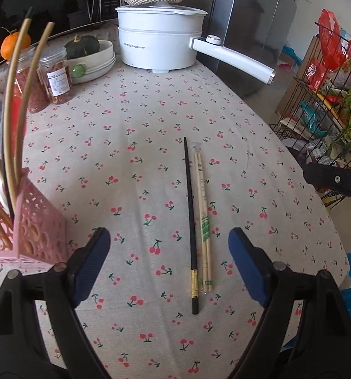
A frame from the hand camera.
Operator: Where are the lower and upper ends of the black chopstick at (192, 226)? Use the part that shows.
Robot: (195, 314) and (185, 137)
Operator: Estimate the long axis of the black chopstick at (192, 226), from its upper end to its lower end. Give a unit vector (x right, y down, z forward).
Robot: x=0.03, y=0.86, z=-0.50
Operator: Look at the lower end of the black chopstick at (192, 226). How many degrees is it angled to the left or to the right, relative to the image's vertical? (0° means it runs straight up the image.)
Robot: 3 deg right.
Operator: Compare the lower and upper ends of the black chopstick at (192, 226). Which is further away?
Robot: Upper.
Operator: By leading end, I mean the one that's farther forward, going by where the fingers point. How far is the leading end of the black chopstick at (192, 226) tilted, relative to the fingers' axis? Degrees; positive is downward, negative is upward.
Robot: -43
